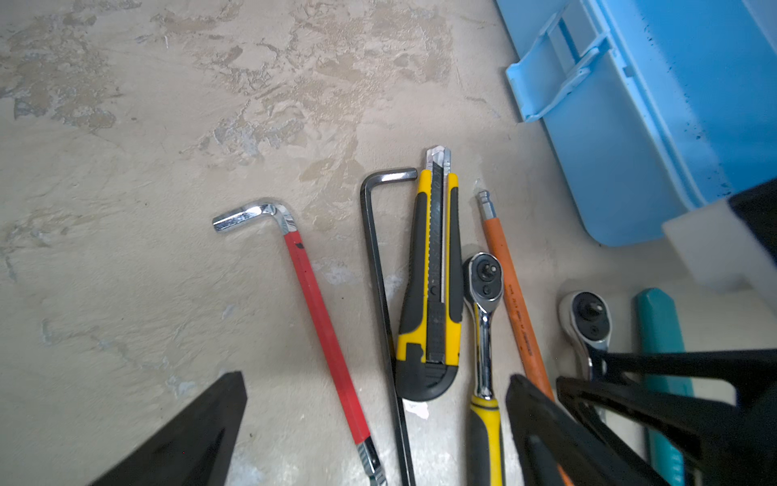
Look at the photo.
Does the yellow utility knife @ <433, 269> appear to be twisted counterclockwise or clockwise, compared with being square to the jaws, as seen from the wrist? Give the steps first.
Ends: upper <442, 146>; lower <423, 402>
Axis, lower to upper (right, down, forward): (0.13, -0.95, 0.29)
Fingers: (-0.06, -0.47, 0.88)
Result: clockwise

